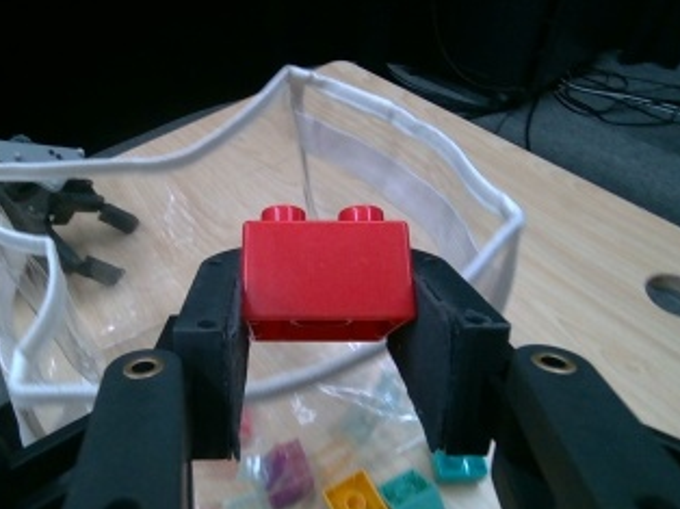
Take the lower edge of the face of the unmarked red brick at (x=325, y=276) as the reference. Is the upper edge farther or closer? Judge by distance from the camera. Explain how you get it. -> Normal (right, down, forward): x=0.11, y=-0.30, z=-0.95
Result: Farther
